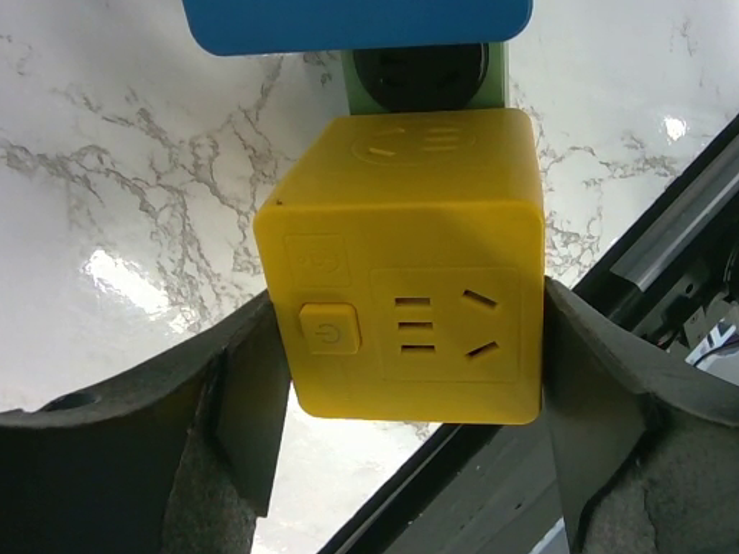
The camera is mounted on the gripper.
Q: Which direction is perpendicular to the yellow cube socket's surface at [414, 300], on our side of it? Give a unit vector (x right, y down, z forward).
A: [-0.15, 0.48, -0.86]
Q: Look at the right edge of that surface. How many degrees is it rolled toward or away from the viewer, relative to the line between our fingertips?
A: toward the viewer by 4 deg
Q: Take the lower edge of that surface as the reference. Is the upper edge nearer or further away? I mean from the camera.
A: nearer
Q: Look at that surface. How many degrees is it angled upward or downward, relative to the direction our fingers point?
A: upward by 27 deg
